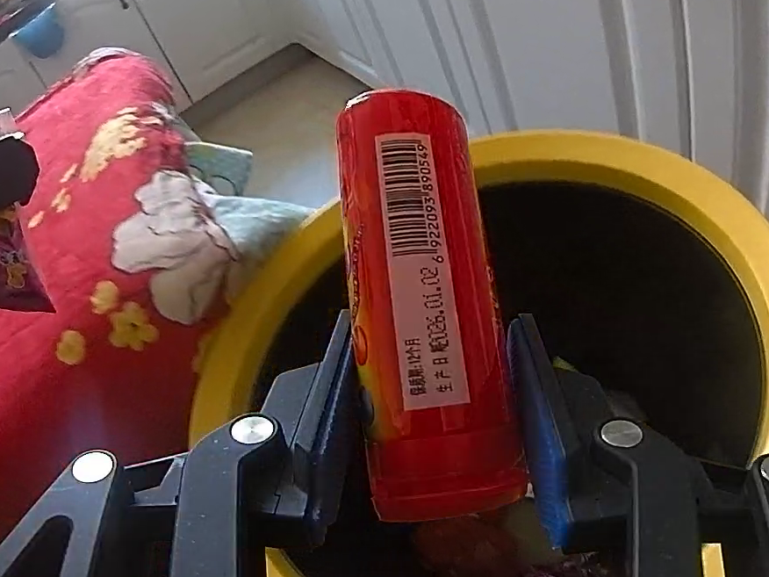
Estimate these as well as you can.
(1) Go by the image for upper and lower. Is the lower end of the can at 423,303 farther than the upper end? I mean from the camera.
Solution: no
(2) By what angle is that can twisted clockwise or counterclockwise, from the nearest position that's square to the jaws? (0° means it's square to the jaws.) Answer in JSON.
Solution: {"direction": "counterclockwise", "degrees": 11}
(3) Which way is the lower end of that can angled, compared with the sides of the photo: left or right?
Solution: right
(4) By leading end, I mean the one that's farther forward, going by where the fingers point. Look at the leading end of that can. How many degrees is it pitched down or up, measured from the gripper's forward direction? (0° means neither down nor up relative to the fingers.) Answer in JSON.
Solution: {"direction": "up", "degrees": 52}
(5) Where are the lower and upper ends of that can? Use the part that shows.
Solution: 456,516 and 392,89
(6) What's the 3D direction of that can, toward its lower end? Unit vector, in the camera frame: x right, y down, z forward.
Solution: x=0.12, y=0.96, z=-0.24
